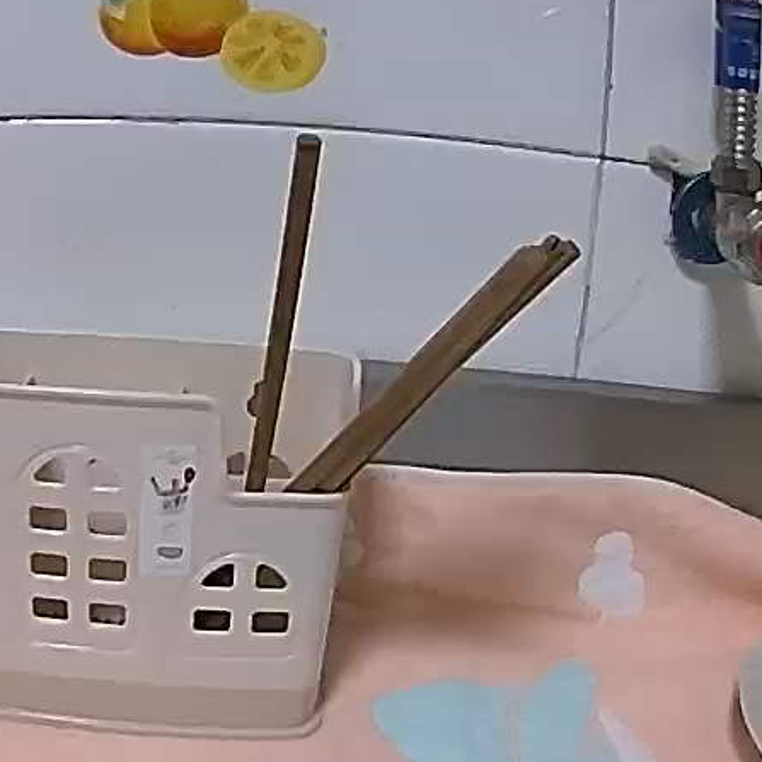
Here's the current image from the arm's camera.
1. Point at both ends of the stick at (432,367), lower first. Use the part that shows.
(299,500) and (562,233)
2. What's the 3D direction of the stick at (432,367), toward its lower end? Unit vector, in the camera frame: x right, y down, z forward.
x=-0.60, y=0.61, z=0.52
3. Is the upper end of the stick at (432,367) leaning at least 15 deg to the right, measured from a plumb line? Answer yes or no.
Yes.
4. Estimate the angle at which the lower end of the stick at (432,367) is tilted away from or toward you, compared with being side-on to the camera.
30 deg away.
